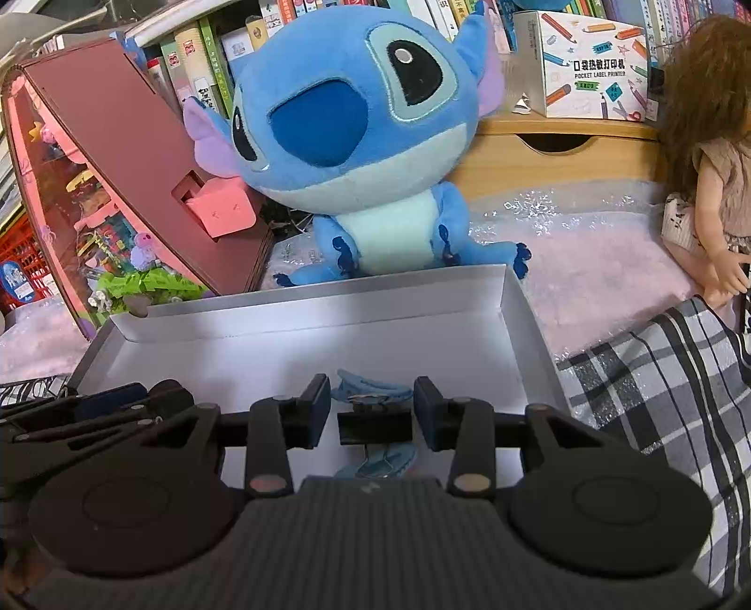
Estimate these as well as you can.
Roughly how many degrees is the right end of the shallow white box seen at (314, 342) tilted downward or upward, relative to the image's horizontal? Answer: 4 degrees up
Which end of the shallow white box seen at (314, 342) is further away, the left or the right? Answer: Left
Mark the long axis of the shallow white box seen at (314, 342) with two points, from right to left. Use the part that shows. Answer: (564, 316) and (67, 353)
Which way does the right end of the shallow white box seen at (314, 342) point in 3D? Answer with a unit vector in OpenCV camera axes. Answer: x=0.98, y=-0.10, z=-0.14
